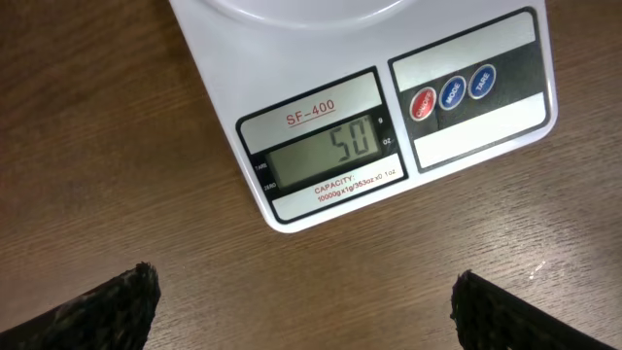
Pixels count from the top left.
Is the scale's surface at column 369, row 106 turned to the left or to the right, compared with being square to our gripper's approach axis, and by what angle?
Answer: 4 degrees right
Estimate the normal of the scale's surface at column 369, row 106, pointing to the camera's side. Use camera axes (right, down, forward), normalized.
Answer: (0.06, 0.26, -0.96)
